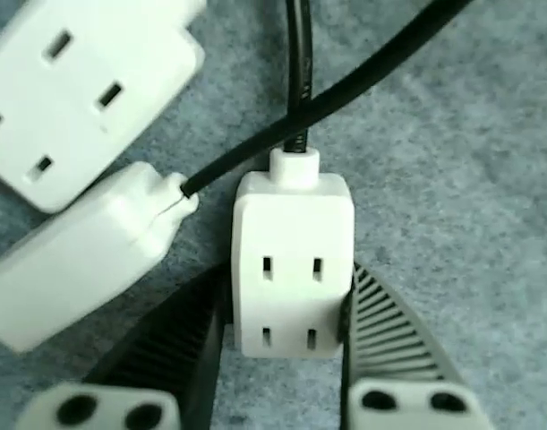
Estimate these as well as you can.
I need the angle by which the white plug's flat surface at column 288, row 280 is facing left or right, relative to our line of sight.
Right by 3 deg.
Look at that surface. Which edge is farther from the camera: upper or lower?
The lower edge.
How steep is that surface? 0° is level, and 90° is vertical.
4 deg.
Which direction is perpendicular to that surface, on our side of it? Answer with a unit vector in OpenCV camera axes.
[0.02, 0.41, -0.91]
